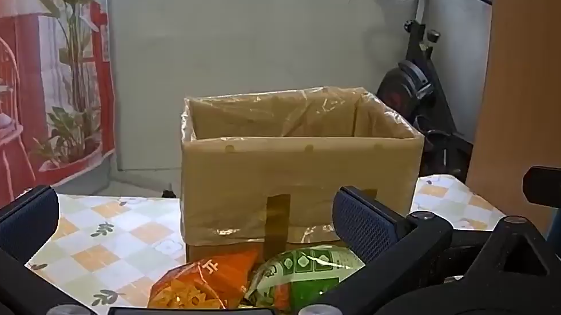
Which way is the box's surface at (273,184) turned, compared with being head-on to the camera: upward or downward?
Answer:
downward
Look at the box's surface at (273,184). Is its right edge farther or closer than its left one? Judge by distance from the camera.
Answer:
farther
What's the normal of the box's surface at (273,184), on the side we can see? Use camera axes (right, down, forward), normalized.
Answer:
(0.18, 0.41, -0.90)
